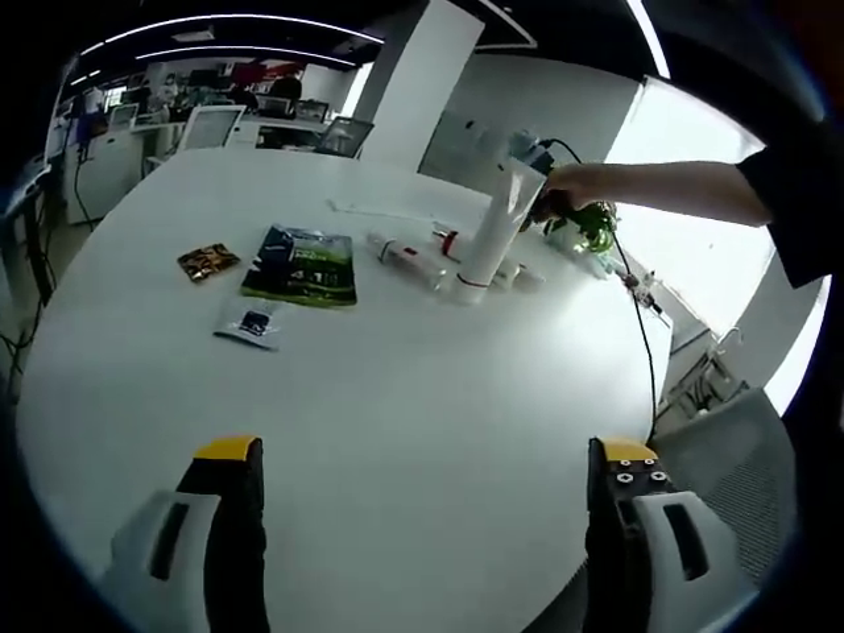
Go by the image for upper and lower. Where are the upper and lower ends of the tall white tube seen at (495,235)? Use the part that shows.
(527,165) and (461,304)
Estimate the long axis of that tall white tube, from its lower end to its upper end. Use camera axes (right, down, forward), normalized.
[0.32, -0.77, -0.55]
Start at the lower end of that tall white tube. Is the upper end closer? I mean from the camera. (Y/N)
Y
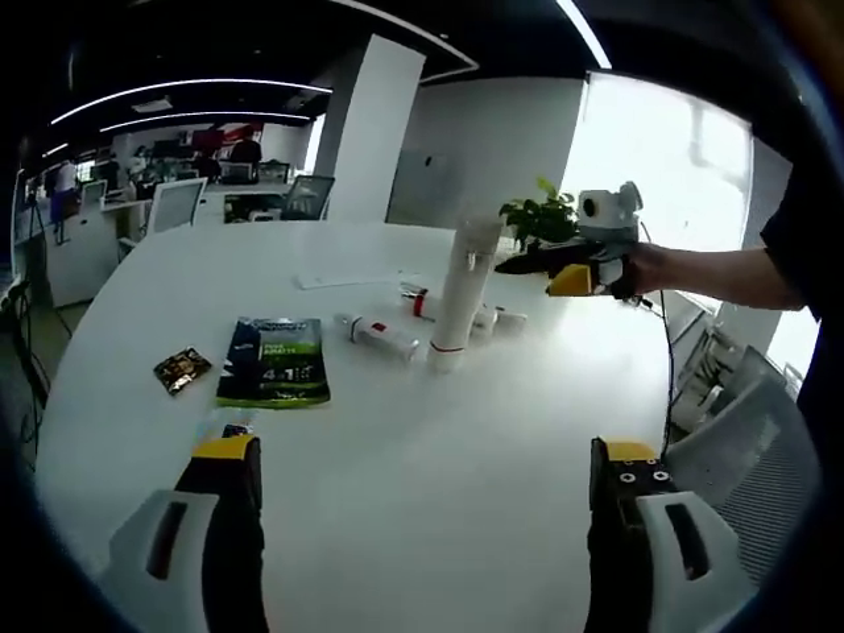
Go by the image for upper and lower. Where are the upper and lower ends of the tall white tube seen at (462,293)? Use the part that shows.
(480,215) and (441,371)
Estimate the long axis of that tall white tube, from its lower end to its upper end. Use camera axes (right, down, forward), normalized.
[0.17, -0.89, -0.43]
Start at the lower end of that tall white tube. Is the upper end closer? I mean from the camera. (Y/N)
Y
